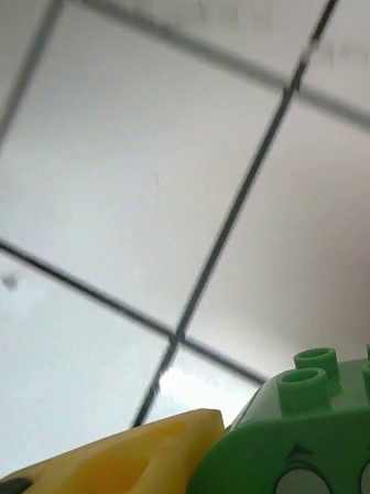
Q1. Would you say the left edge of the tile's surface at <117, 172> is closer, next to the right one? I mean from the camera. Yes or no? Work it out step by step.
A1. Normal (right, down, forward): x=-0.45, y=-0.06, z=-0.89
Result: No.

